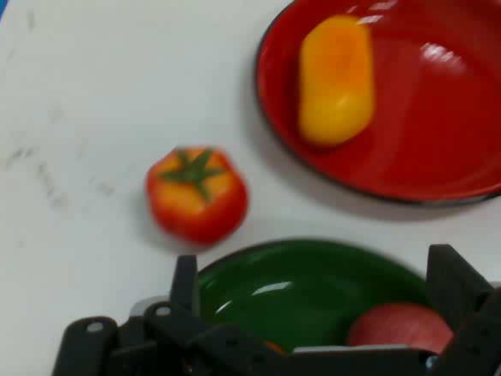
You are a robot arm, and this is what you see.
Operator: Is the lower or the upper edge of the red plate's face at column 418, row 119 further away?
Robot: Upper
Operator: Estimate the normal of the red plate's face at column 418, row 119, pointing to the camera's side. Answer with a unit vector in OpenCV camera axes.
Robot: [0.00, -0.52, -0.85]
